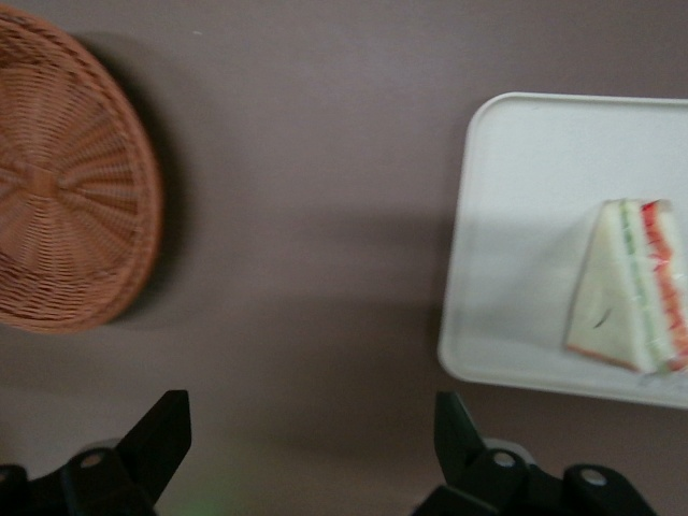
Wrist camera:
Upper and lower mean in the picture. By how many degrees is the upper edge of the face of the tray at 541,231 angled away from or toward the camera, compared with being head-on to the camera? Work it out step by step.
Normal (right, down, forward): (-0.17, 0.27, -0.95)
Result: 13 degrees toward
